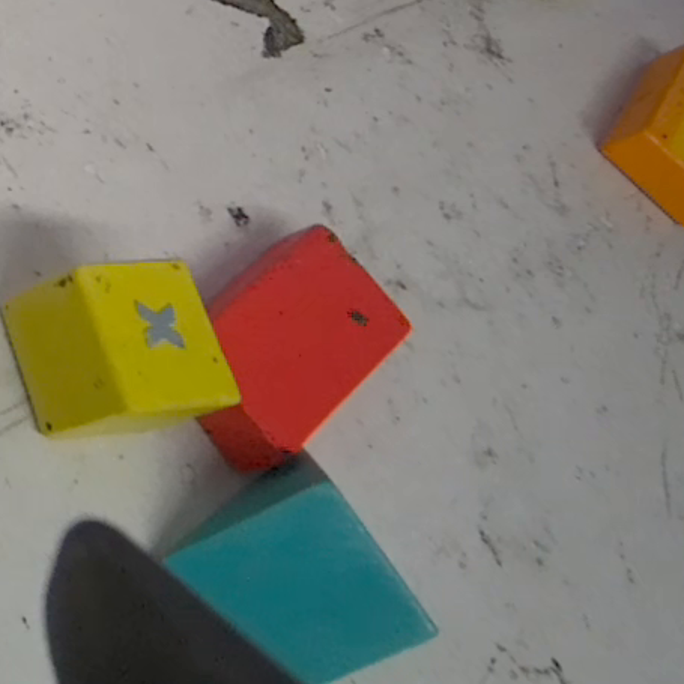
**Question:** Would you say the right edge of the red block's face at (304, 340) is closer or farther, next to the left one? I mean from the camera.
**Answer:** farther

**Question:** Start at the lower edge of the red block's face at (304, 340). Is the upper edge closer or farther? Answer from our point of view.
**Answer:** farther

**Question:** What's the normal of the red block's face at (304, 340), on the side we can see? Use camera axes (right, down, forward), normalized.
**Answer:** x=0.69, y=-0.33, z=-0.64

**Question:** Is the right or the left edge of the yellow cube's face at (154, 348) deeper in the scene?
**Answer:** the right edge

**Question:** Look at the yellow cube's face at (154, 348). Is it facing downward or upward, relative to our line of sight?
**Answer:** upward

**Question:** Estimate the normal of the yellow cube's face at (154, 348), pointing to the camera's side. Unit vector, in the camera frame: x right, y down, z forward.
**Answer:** x=0.70, y=-0.30, z=-0.65

